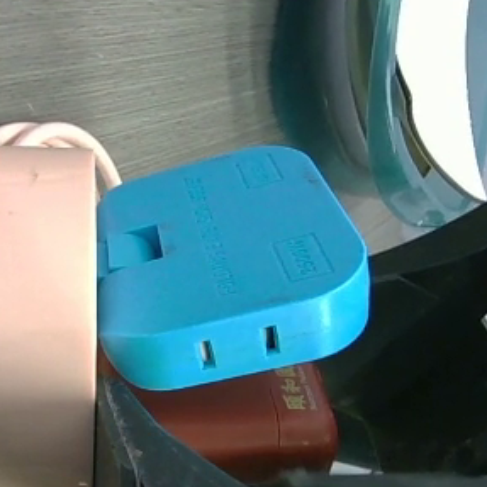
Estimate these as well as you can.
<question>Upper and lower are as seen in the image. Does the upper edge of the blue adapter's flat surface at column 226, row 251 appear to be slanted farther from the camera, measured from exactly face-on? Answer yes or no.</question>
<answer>Yes</answer>
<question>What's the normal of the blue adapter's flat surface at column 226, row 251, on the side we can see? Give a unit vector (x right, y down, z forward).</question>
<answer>x=-0.12, y=-0.79, z=-0.60</answer>
